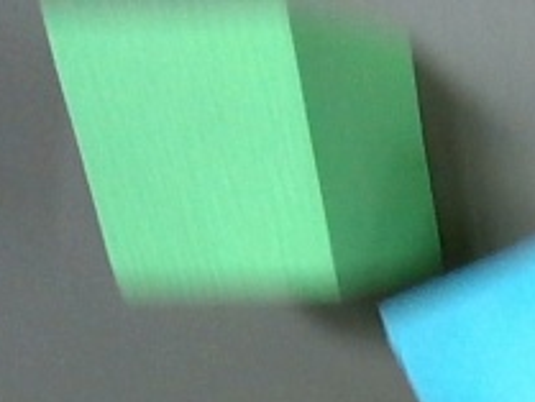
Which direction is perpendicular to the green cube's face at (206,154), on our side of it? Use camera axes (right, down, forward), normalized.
(-0.54, 0.04, -0.84)
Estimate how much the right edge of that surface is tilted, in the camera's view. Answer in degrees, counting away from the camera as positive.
-35
